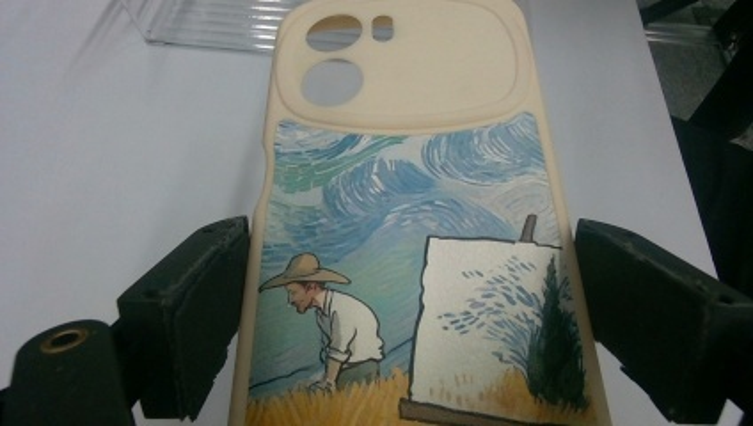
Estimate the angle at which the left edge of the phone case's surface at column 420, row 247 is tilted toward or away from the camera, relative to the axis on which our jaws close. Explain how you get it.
Normal (right, down, forward): x=0.01, y=-0.43, z=-0.90
Line between the fingertips: x=1.00, y=0.01, z=0.00
Result: 1° toward
